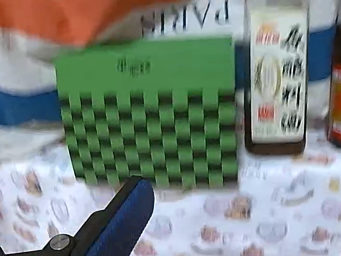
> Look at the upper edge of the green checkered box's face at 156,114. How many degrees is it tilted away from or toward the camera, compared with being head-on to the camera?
19 deg toward
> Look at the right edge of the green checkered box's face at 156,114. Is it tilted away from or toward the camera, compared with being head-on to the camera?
Toward
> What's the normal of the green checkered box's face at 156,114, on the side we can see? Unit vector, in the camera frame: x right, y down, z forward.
(-0.18, 0.36, -0.91)
